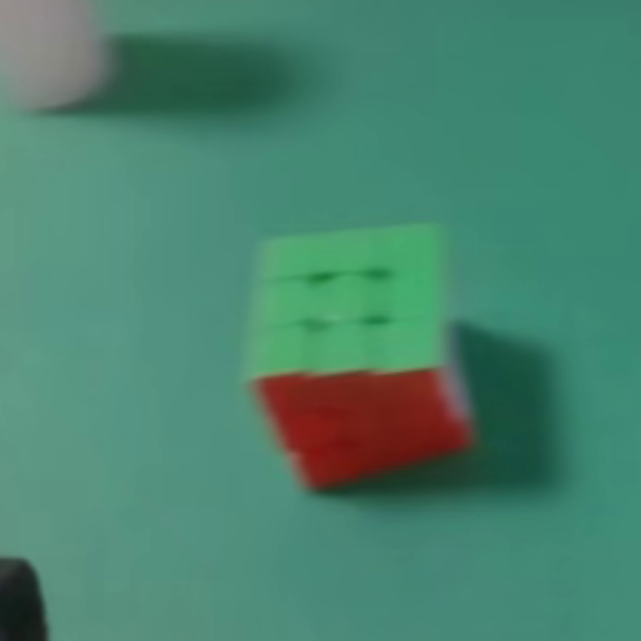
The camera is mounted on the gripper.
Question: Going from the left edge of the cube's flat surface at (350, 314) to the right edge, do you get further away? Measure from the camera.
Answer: No

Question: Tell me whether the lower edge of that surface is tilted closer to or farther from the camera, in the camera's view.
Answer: Closer to the camera

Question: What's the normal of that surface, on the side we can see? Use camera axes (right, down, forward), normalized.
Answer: [-0.19, -0.59, -0.78]

